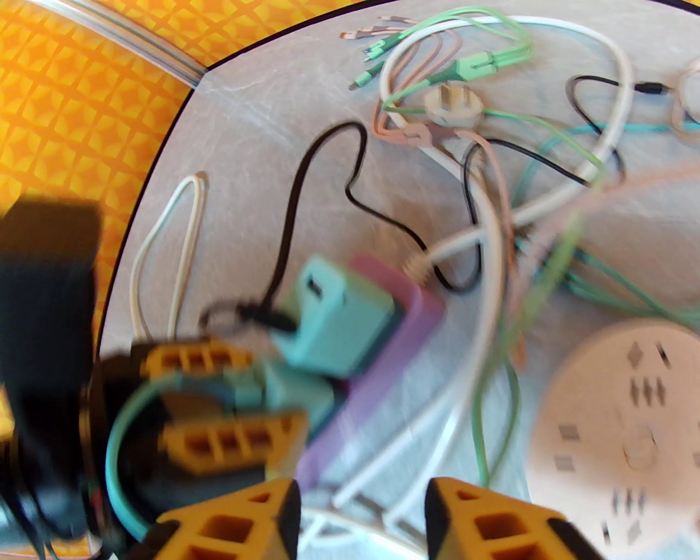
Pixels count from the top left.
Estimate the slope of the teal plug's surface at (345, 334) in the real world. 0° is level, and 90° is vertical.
79 degrees.

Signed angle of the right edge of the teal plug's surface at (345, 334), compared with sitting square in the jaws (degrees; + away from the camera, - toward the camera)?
30

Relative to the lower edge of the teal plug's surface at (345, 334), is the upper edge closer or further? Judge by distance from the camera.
Closer.

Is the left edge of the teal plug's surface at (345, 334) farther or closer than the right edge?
Closer.

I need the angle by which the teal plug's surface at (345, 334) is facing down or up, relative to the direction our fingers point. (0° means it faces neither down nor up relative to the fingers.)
Down by 9 degrees.

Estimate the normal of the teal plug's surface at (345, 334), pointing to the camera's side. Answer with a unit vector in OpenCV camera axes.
x=0.49, y=0.48, z=-0.73

